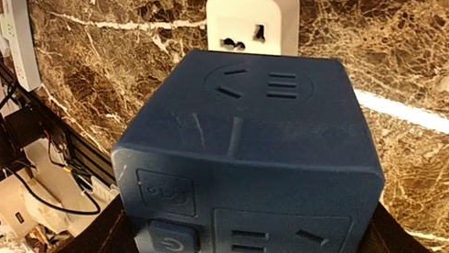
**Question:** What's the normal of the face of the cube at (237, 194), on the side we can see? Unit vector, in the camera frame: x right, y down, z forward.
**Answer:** [-0.21, 0.51, -0.84]

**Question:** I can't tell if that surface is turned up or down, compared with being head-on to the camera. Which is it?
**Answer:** Down

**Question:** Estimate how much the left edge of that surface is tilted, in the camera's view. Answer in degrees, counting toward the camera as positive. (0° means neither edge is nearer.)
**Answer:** -13

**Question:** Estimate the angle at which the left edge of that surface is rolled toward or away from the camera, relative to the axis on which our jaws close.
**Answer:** 8 deg away from the camera

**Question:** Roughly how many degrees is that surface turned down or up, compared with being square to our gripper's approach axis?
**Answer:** 11 deg up

